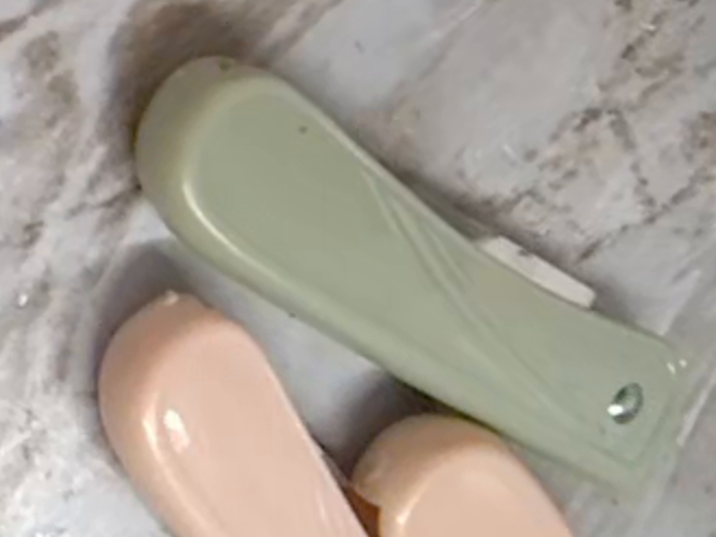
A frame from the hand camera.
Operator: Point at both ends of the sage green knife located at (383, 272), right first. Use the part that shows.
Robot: (663, 463) and (143, 108)
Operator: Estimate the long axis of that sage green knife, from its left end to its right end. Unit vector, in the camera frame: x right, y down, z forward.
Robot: x=0.58, y=0.40, z=0.71
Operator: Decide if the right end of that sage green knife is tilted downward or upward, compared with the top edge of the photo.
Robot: downward
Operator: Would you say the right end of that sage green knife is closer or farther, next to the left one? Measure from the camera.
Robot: farther
